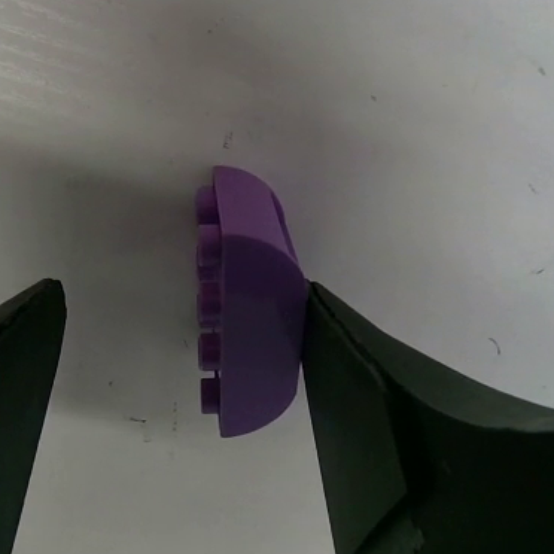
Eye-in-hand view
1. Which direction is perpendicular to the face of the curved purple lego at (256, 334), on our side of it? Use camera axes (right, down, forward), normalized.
x=0.17, y=0.59, z=-0.79
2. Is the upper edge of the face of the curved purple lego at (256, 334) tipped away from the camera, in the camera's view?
No.
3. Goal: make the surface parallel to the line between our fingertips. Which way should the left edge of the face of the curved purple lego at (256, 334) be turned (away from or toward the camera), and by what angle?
Turn it away from the camera by 4°.
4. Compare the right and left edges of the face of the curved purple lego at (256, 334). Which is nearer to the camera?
Left.
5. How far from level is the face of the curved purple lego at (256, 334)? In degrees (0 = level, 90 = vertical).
1°.
